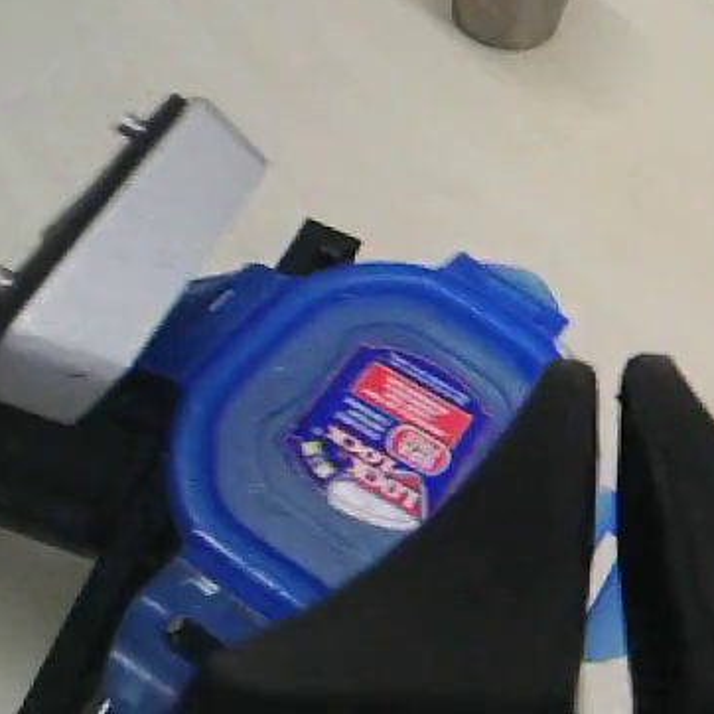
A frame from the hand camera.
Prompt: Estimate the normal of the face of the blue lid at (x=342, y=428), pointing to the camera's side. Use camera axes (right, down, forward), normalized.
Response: (0.01, -0.48, -0.88)

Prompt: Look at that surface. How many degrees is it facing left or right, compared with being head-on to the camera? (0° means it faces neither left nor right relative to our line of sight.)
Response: 0°

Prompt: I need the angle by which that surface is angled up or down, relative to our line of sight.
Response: 25° up

